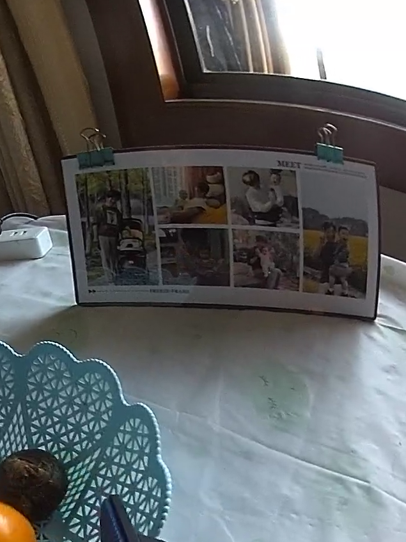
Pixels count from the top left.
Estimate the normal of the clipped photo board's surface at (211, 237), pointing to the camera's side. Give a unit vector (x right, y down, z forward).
x=0.00, y=0.14, z=-0.99
